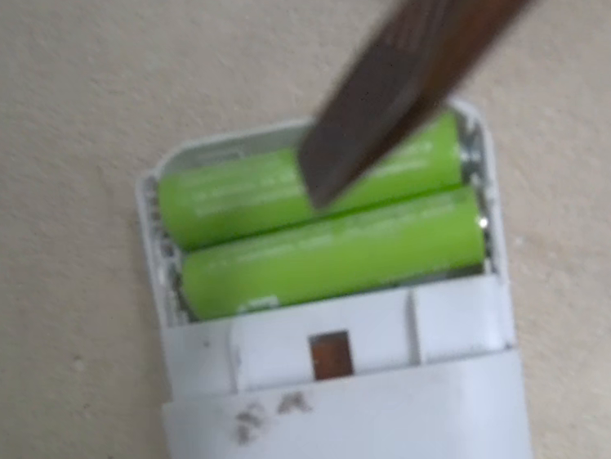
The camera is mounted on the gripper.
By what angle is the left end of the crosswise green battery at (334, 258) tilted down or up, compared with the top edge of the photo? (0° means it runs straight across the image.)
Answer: 15 deg down
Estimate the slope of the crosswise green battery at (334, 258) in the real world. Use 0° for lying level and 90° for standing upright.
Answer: 0 deg
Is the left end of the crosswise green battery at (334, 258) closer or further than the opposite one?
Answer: Further
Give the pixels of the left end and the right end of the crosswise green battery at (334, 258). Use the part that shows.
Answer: (184, 297) and (481, 219)
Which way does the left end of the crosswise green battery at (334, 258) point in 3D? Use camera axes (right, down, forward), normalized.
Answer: x=-0.94, y=0.25, z=0.21
